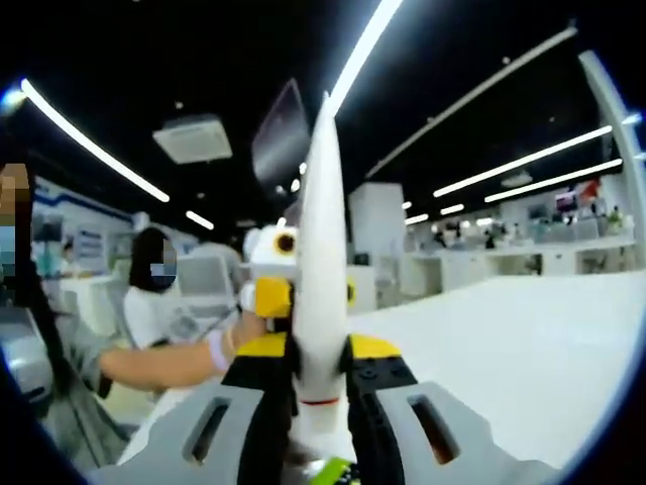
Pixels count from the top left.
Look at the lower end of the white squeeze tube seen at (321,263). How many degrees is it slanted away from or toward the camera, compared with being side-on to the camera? toward the camera by 5°
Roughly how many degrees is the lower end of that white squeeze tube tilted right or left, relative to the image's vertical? left by 1°
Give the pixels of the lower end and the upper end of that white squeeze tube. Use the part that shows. (317,431) and (325,93)
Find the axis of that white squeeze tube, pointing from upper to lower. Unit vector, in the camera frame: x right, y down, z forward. x=-0.02, y=0.99, z=-0.14
